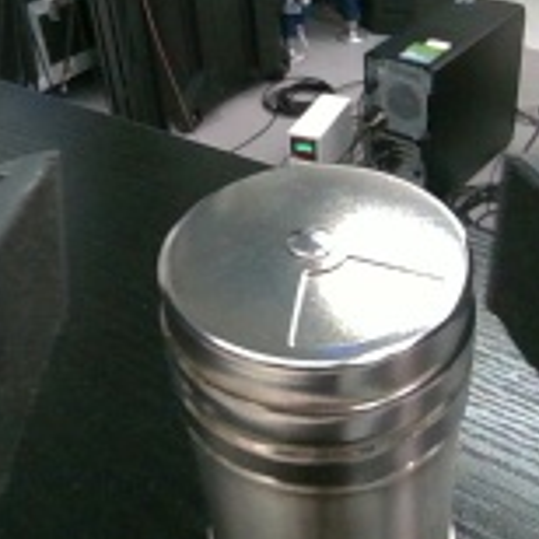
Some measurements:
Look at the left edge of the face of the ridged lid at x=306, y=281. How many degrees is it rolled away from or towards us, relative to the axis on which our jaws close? away from us by 5°
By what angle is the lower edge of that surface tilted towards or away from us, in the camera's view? towards us by 47°
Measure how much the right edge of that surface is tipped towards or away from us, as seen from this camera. towards us by 1°
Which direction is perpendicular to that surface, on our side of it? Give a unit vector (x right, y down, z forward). [-0.04, -0.74, -0.67]
